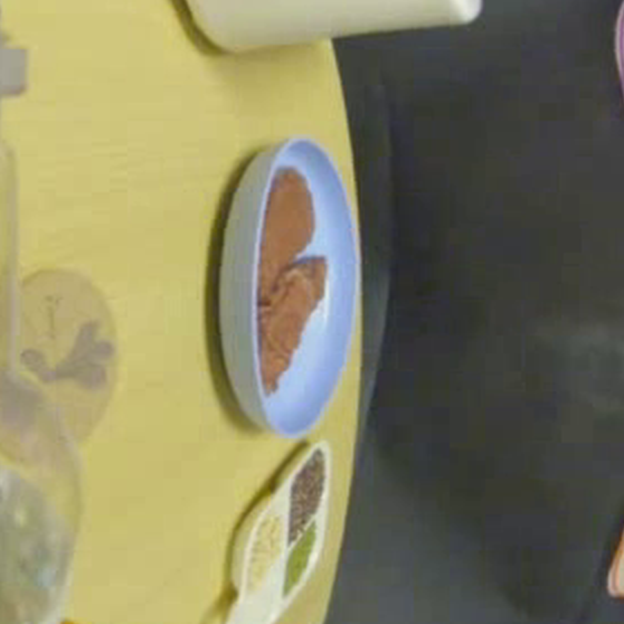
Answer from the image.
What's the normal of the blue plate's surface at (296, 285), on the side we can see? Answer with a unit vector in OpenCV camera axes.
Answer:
[0.94, 0.07, -0.32]
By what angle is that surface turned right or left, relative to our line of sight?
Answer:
right by 70 degrees
